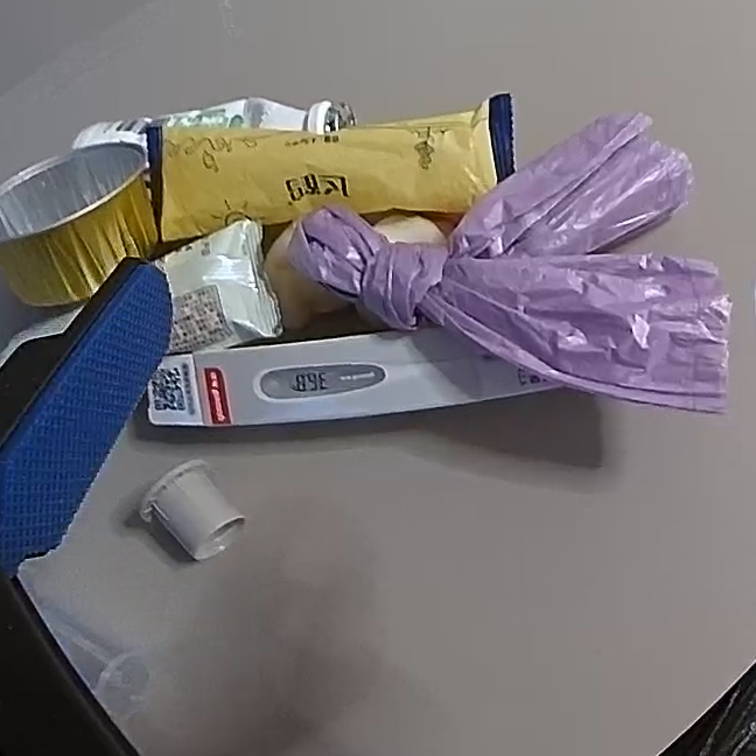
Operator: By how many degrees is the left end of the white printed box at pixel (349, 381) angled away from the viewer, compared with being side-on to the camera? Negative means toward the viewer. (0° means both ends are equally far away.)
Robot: 17
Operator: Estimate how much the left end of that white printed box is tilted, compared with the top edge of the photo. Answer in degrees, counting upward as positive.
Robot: -5
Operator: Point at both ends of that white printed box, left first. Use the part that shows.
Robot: (146, 388) and (552, 356)
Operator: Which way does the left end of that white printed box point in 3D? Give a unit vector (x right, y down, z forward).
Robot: (-0.97, 0.10, 0.23)
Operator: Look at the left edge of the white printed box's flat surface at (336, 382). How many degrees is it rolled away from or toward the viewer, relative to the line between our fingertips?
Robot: away by 6 degrees
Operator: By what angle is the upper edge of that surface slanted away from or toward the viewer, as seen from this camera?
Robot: toward by 7 degrees
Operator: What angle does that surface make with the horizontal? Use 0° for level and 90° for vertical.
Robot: 29 degrees
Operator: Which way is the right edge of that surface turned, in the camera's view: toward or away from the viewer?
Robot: toward
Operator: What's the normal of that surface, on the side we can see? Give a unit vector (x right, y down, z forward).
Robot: (-0.22, 0.11, -0.97)
